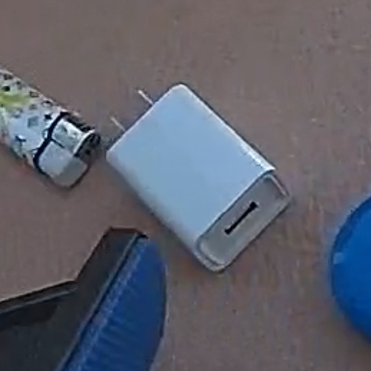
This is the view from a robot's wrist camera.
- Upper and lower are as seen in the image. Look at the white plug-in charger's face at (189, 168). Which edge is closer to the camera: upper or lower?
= Lower.
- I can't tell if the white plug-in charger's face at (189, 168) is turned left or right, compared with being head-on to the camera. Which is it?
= Left.
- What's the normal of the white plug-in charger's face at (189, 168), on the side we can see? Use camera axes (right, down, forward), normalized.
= x=-0.42, y=-0.40, z=-0.82
